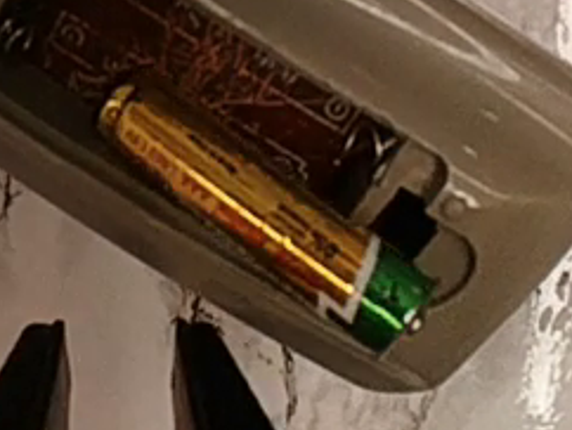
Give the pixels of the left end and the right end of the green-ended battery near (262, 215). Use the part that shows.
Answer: (110, 97) and (418, 328)
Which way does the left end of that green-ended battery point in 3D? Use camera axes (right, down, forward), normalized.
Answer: (-0.79, -0.60, -0.08)
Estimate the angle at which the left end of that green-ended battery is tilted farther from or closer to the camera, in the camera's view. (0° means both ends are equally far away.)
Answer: 4 degrees closer to the camera
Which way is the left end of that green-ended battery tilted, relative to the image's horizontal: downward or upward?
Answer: Upward
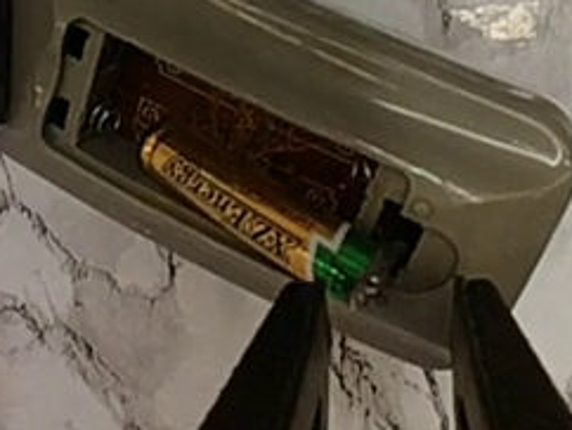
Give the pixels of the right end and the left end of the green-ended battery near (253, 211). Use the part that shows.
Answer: (364, 280) and (146, 137)
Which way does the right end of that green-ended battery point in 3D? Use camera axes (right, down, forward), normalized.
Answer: (0.80, 0.51, -0.30)
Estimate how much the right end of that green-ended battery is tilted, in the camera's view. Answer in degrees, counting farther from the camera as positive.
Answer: -20
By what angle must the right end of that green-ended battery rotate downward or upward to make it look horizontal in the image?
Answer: Turn it 33 degrees upward
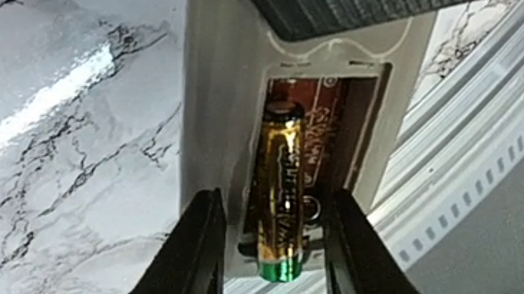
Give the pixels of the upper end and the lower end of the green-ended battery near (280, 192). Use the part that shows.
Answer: (282, 102) and (278, 281)
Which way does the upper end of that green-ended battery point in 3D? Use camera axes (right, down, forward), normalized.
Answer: (0.00, -0.87, -0.50)
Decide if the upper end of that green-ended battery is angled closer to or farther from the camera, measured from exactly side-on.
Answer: Closer to the camera
